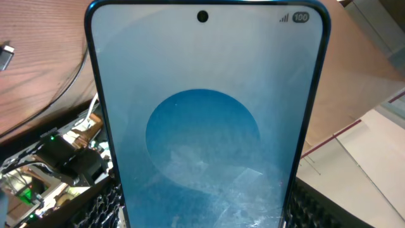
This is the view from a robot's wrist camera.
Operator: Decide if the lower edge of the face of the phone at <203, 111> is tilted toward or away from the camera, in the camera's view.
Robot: away from the camera
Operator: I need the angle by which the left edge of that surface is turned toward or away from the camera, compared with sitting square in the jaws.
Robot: 2° away from the camera
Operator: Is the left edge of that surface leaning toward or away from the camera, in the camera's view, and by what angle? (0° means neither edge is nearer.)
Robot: 3° away from the camera
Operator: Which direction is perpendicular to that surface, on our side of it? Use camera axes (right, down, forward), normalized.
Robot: x=-0.05, y=0.37, z=-0.93
